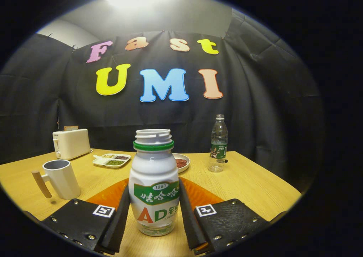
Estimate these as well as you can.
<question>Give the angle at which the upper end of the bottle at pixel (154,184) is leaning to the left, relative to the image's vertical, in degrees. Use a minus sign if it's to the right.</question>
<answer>3</answer>
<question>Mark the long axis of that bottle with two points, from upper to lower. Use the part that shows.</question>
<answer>(151,129) and (158,236)</answer>
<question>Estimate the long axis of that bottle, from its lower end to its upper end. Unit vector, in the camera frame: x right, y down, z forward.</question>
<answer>(-0.05, -1.00, 0.08)</answer>
